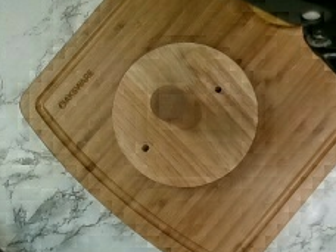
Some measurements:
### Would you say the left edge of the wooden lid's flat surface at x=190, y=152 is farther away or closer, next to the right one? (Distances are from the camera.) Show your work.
Normal (right, down, forward): x=-0.25, y=-0.13, z=-0.96
Result: farther away

